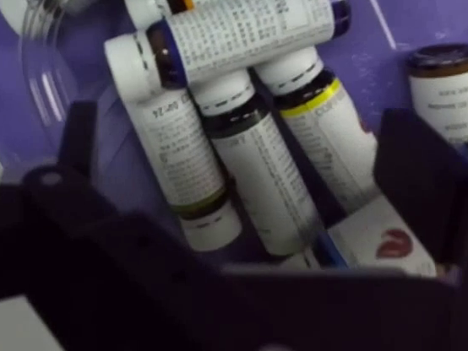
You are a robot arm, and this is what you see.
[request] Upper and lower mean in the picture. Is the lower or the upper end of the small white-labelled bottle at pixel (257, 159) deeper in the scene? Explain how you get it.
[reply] Ends: upper (217, 74); lower (301, 251)
Axis, lower to upper (right, down, forward): x=-0.40, y=-0.84, z=-0.38
Result: Lower.
